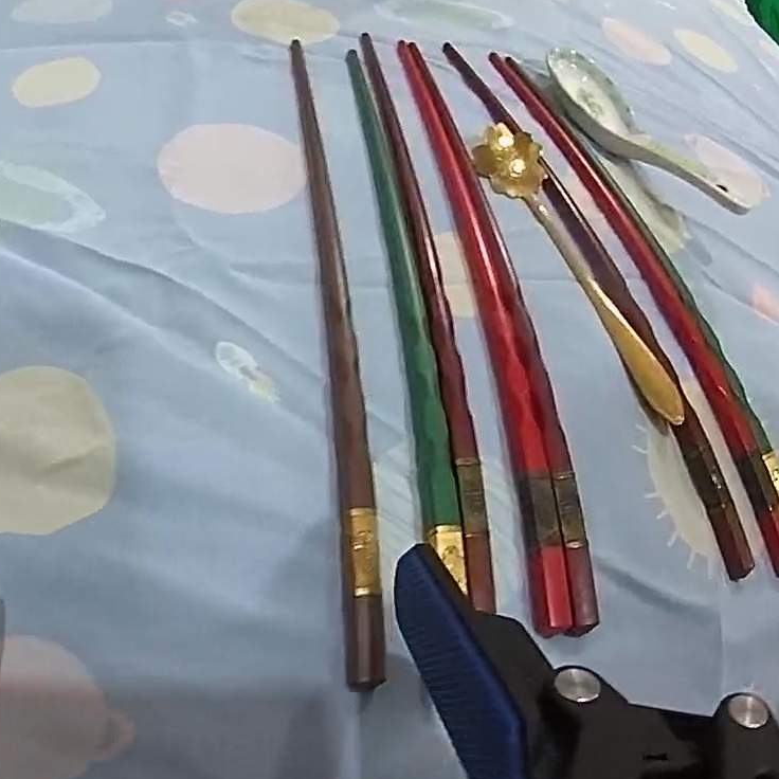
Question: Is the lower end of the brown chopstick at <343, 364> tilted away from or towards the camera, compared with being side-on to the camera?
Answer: towards

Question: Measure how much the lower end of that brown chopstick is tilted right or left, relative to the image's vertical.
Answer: right by 6°

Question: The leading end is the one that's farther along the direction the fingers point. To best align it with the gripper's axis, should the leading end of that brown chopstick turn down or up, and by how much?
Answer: turn it down by 44°

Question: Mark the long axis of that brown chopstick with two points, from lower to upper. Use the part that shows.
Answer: <365, 690> and <294, 41>

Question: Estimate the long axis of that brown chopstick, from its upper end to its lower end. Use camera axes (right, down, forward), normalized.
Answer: [0.12, 0.87, -0.48]

